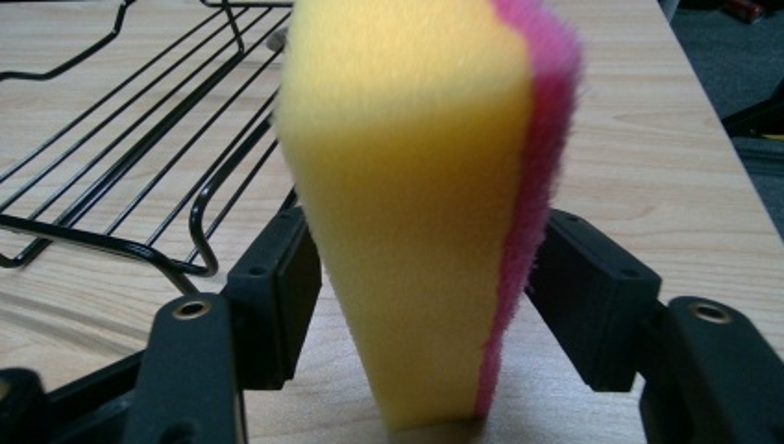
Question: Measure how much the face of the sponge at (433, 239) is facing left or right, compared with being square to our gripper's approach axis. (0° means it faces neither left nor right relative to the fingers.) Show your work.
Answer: Normal (right, down, forward): x=0.03, y=0.75, z=-0.66
Fingers: x=-0.01, y=-0.31, z=0.95
Result: 2 degrees right

